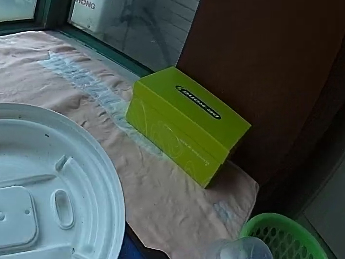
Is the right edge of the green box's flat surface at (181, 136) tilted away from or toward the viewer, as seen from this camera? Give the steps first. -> Normal (right, down, forward): x=-0.51, y=0.31, z=-0.80
Result: toward the viewer
